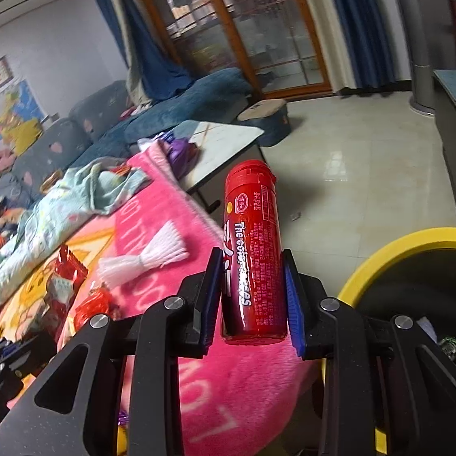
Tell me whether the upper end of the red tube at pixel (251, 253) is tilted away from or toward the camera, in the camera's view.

away

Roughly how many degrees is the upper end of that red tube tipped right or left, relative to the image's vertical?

left by 3°

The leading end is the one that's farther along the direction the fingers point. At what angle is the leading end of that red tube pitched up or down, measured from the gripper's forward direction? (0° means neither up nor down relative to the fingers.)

up by 38°

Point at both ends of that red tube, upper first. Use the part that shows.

(246, 160) and (257, 344)

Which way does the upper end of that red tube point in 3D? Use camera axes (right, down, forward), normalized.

x=0.00, y=-0.87, z=0.49

